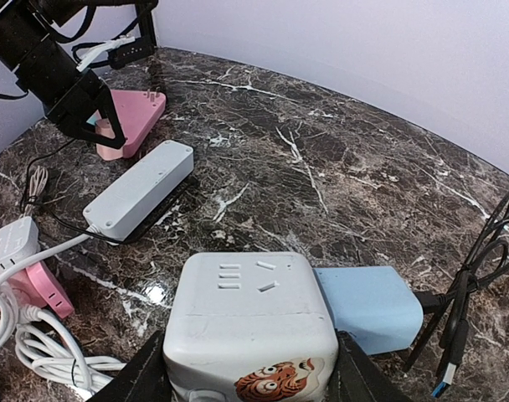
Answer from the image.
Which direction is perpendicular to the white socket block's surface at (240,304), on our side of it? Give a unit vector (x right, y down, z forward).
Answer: (0.01, -0.93, -0.38)
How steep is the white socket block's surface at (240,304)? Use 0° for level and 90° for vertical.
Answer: 31°.
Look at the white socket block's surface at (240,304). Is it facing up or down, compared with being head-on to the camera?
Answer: Up.
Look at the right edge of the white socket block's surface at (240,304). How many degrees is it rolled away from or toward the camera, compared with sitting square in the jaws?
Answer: Away by 1°.
